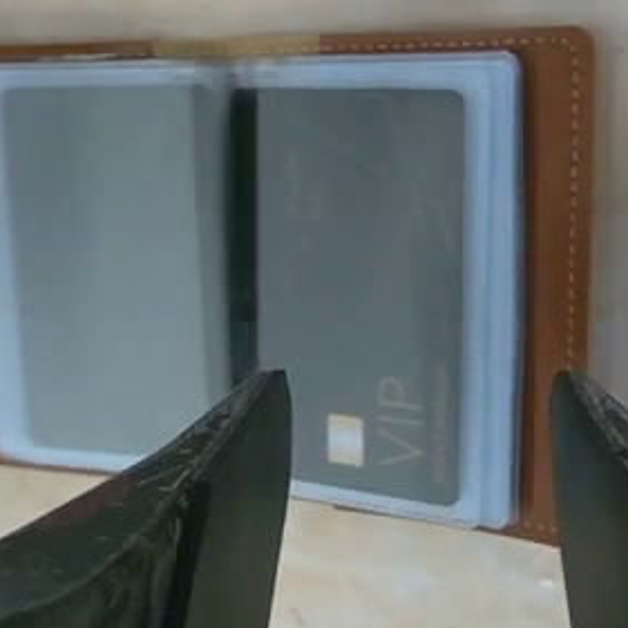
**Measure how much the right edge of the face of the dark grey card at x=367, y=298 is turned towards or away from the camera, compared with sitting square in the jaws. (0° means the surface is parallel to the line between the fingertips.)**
Towards by 20°

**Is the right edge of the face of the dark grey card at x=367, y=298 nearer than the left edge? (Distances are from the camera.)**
Yes

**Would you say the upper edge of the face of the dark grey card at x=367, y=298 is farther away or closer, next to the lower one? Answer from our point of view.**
Closer

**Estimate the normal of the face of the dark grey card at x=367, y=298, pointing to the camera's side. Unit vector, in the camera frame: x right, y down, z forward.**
(-0.46, 0.19, -0.87)

